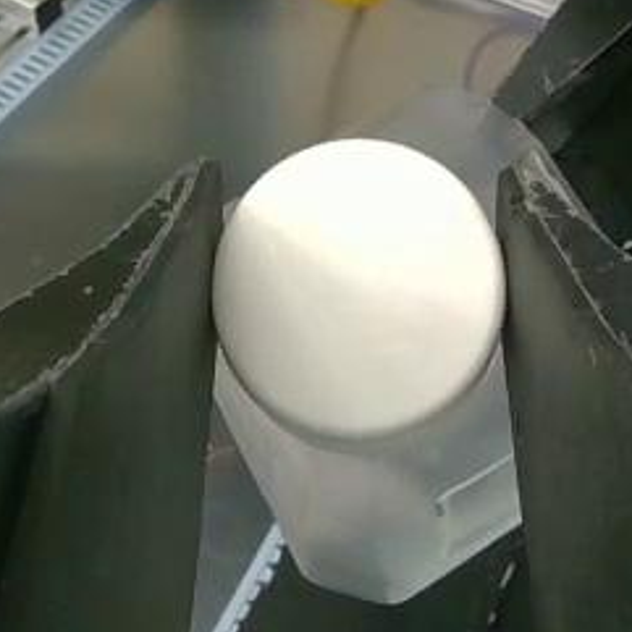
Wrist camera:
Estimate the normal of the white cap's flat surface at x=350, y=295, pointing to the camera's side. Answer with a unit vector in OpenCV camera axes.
x=-0.04, y=-0.30, z=-0.95
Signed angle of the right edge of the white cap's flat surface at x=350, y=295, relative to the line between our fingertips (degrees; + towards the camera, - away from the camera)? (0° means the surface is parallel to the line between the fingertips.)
-1
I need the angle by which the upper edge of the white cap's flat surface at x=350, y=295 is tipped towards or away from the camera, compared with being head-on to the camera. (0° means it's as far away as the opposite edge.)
19 degrees away from the camera
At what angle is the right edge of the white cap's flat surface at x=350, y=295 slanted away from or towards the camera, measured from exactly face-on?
1 degree towards the camera
